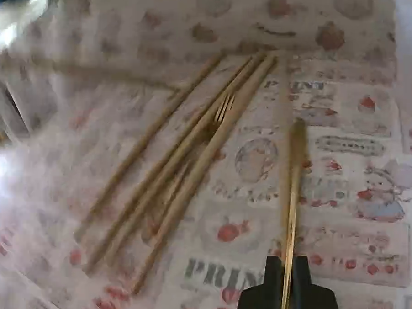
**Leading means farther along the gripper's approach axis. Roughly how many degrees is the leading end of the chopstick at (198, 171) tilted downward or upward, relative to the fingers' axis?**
Up by 41°

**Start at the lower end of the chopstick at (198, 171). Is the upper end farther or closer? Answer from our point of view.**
Farther

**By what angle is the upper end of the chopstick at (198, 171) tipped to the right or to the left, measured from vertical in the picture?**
Right by 30°

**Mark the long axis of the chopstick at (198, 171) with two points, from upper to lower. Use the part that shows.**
(273, 55) and (135, 294)

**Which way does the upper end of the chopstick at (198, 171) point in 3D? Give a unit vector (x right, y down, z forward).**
(0.44, -0.72, 0.53)

